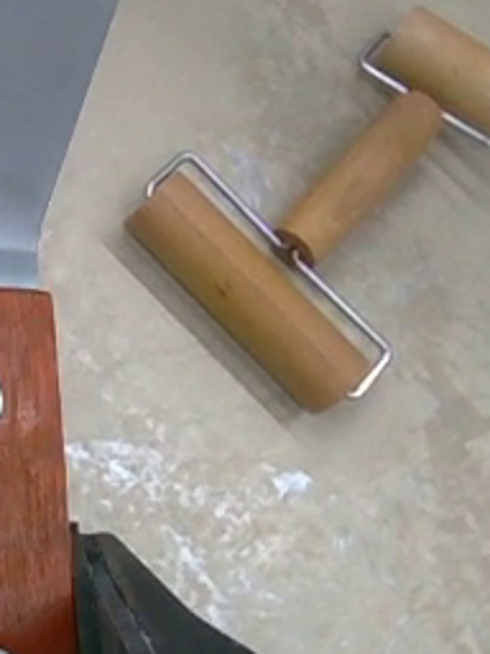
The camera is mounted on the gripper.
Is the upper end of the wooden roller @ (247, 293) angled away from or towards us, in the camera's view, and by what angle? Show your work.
Ends: upper (152, 191); lower (344, 399)
Axis, lower to upper (right, down, forward): (-0.66, -0.74, -0.12)
Result: Towards us by 6 degrees

